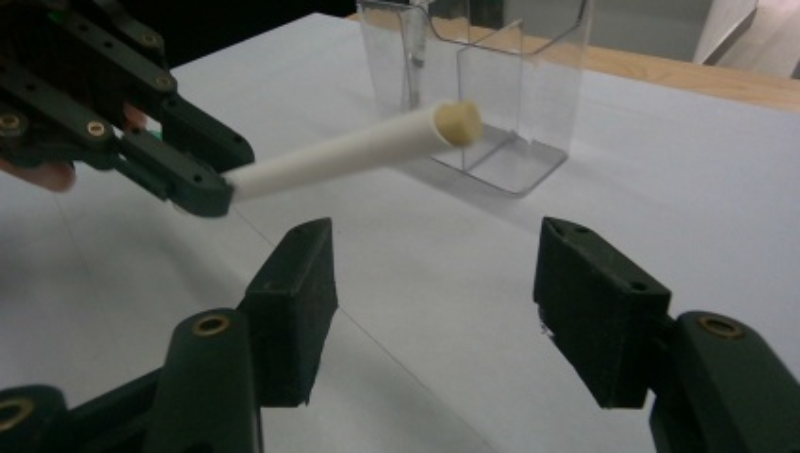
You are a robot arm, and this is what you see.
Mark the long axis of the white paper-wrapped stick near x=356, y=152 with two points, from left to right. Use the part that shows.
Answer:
x=230, y=189 and x=479, y=117
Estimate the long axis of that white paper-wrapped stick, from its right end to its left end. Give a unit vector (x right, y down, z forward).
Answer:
[-0.82, 0.12, 0.56]
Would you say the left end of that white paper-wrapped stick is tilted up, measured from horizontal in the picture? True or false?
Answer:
false
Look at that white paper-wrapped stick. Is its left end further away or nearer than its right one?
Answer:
further away
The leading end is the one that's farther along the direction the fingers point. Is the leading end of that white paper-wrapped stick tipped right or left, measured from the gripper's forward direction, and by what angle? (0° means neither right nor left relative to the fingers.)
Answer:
left by 58 degrees
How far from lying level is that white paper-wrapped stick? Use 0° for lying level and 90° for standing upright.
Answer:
21 degrees
